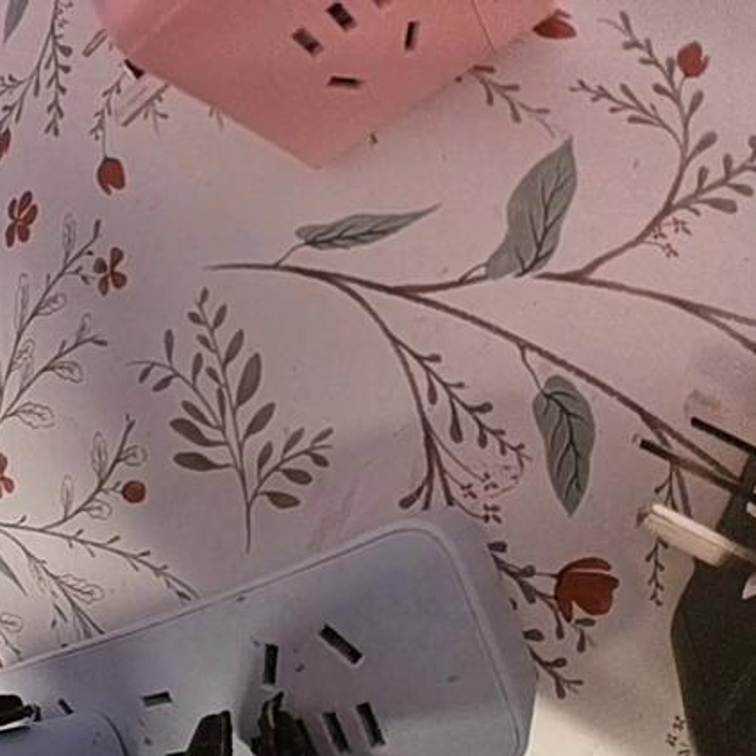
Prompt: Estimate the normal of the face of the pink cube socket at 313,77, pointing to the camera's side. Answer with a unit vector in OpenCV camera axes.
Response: x=0.44, y=0.89, z=-0.15

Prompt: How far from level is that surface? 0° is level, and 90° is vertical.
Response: 89 degrees

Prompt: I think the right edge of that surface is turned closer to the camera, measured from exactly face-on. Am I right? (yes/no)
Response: no

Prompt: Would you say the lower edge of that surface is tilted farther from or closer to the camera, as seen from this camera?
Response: farther from the camera

